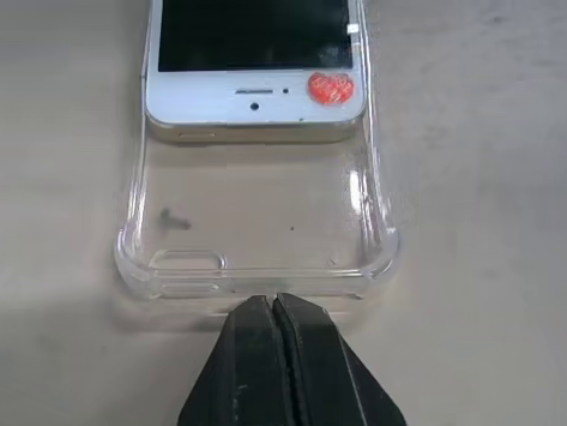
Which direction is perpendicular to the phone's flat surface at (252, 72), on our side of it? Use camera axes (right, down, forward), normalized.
(0.06, -0.46, -0.89)
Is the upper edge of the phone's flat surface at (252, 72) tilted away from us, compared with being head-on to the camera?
yes
